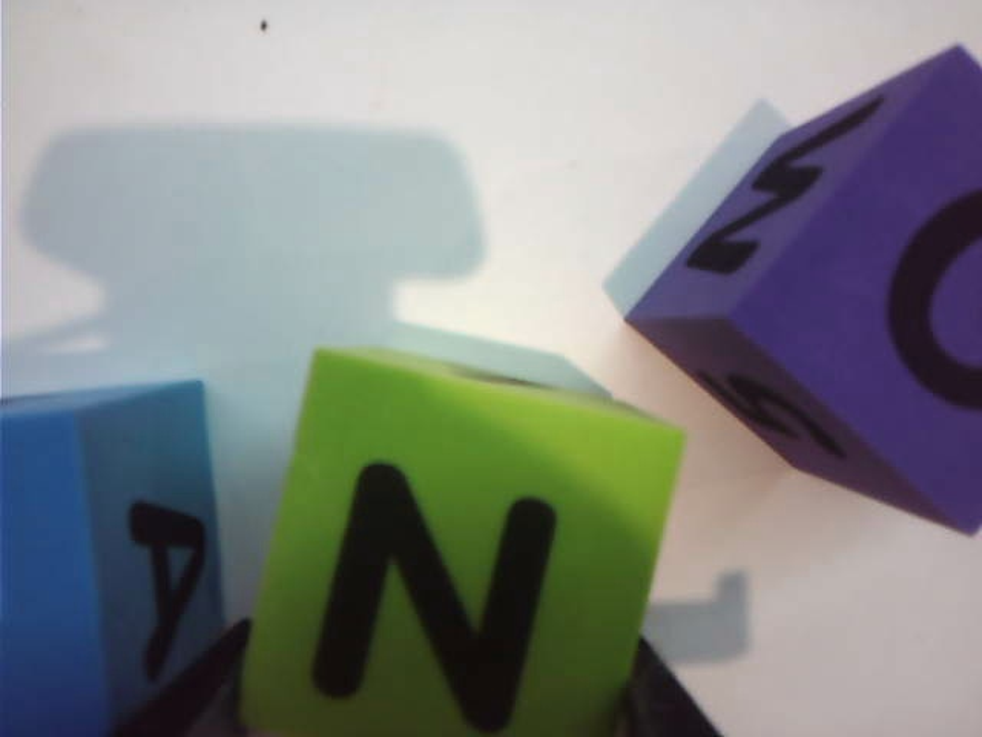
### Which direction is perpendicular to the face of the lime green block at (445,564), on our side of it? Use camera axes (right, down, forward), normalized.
[0.02, -0.03, -1.00]

